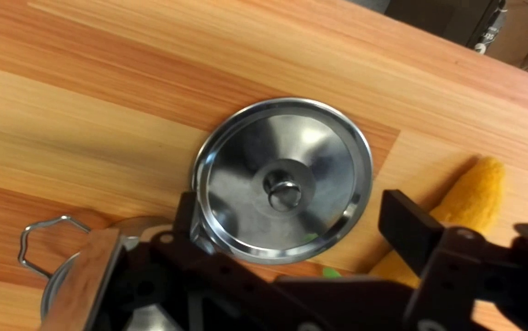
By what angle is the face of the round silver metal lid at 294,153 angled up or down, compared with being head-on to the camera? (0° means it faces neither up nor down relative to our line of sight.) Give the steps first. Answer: Normal (right, down, forward): (0.15, 0.35, -0.92)
Result: down by 19°
